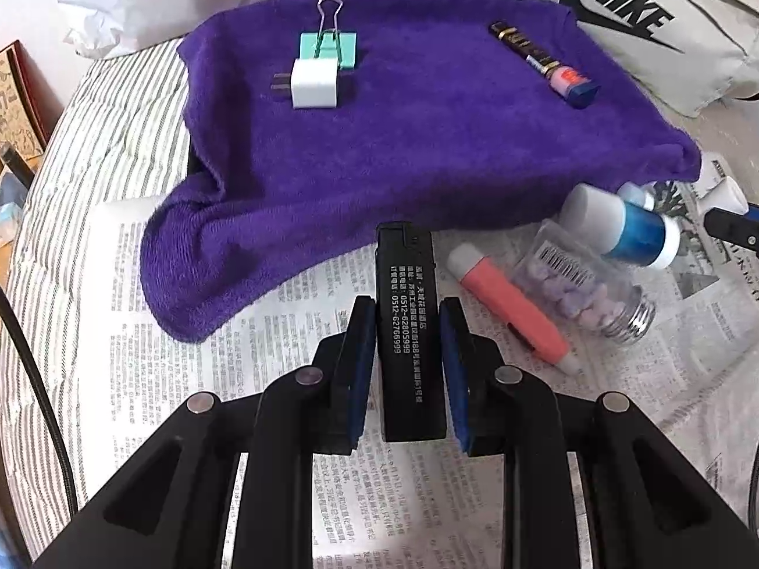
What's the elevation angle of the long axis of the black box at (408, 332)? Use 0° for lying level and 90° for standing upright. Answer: 1 deg
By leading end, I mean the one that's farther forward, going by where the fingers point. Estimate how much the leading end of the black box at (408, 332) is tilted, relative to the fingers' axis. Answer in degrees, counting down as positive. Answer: -45
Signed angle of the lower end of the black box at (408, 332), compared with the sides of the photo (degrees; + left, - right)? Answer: -5
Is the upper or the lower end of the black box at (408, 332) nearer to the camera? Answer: lower
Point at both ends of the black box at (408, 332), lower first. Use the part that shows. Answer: (418, 441) and (399, 222)
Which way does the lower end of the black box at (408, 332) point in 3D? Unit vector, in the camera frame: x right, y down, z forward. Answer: [0.05, 0.94, -0.33]
